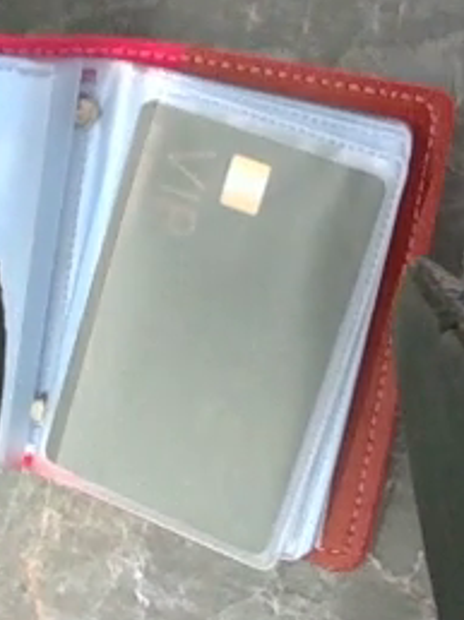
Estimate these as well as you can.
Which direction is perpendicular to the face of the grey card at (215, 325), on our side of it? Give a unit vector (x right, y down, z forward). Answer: [-0.21, 0.23, -0.95]
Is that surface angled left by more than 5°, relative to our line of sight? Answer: yes
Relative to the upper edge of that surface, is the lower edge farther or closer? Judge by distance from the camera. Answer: farther
